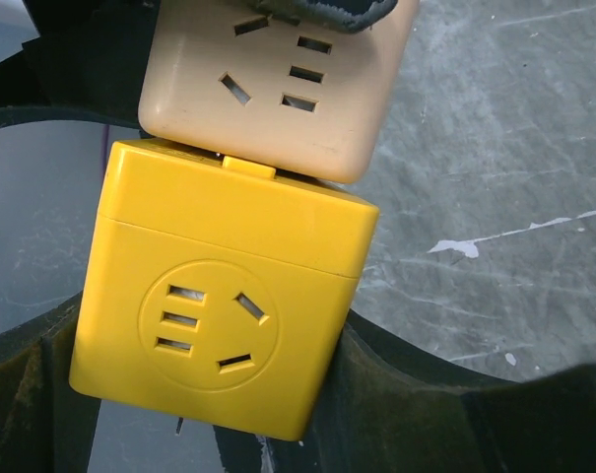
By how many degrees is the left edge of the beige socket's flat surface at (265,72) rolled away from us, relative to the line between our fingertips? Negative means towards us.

3

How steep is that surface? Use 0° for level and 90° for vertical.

29 deg

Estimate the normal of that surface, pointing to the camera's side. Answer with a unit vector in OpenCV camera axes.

x=0.11, y=0.19, z=-0.98

